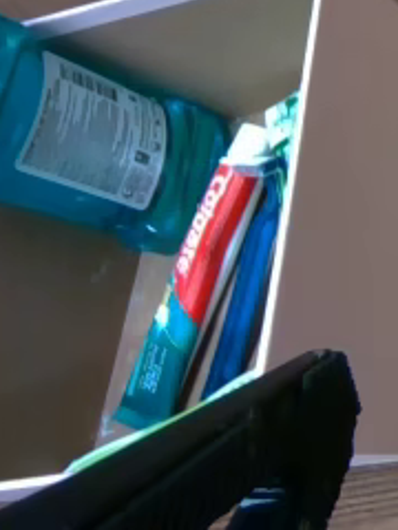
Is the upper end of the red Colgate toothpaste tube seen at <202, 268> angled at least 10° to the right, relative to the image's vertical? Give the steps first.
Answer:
Ends: upper <258, 130>; lower <137, 426>
Result: Yes
